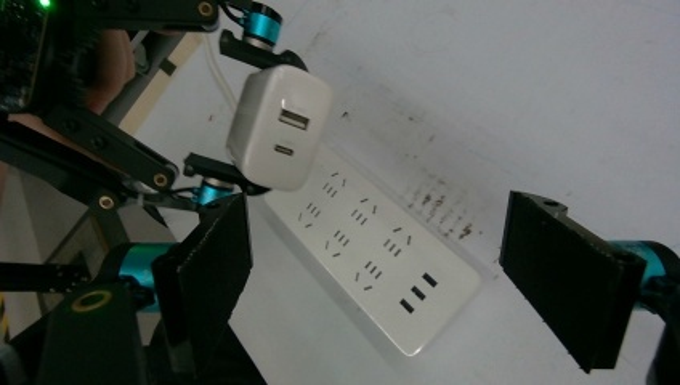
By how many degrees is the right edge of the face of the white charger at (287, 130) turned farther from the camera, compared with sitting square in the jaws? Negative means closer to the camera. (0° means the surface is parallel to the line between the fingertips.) 16
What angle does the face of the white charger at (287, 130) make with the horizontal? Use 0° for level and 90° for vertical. 53 degrees
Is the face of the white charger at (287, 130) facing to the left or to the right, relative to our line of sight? right
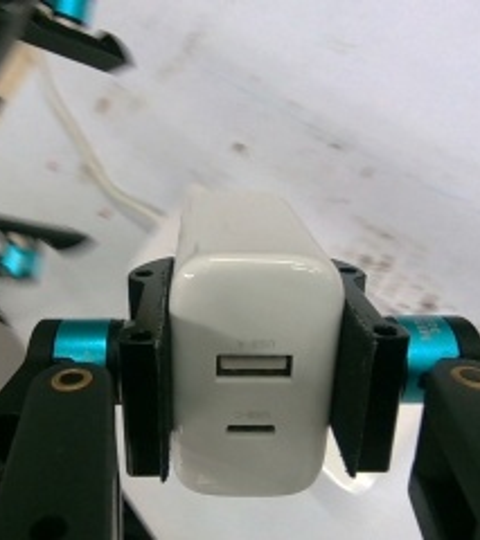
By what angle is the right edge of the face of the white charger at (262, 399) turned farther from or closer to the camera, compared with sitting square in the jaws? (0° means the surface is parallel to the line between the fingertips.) 0 degrees
